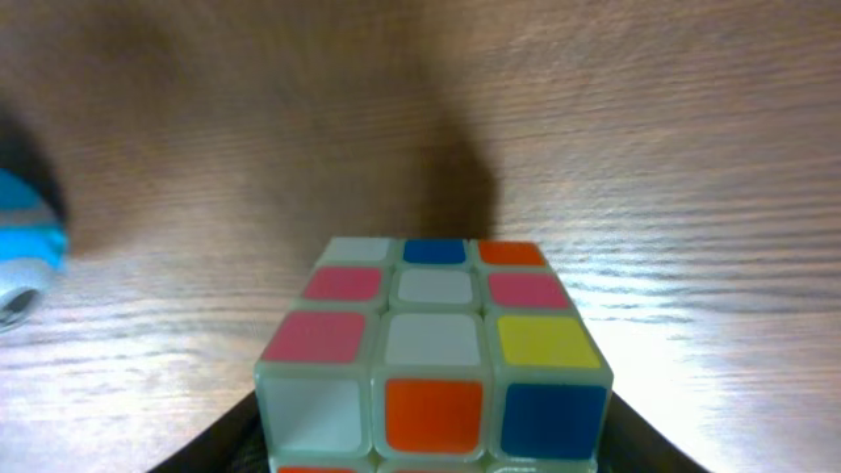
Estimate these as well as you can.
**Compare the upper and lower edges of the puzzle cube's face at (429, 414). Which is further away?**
The lower edge

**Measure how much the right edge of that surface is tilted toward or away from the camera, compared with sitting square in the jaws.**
2 degrees toward the camera

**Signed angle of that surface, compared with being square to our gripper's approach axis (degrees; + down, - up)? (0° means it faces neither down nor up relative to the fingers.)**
-6

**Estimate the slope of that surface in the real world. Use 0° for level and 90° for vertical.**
5 degrees

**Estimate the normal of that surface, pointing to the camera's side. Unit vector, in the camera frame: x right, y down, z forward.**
x=-0.03, y=0.32, z=-0.95

